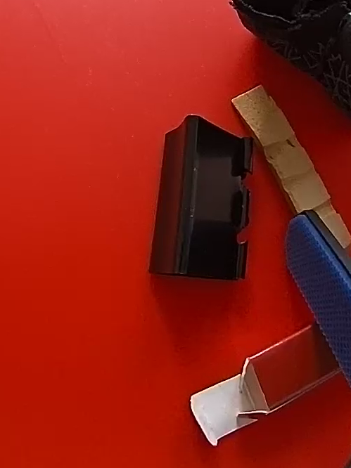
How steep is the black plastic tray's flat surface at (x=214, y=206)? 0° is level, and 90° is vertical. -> 34 degrees.
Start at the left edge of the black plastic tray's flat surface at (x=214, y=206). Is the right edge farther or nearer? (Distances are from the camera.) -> Farther.
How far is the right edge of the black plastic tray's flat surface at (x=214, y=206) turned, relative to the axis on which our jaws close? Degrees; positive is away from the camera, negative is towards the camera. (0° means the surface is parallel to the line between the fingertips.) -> 33
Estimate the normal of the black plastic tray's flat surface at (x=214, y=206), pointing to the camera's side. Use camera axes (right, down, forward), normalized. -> [0.66, -0.01, -0.75]
